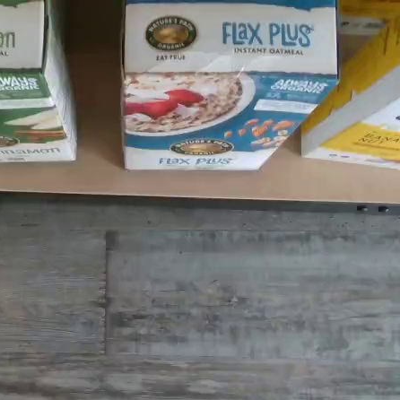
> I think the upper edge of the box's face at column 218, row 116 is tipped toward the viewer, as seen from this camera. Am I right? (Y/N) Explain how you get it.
Normal (right, down, forward): x=0.02, y=0.97, z=-0.26
Result: Y
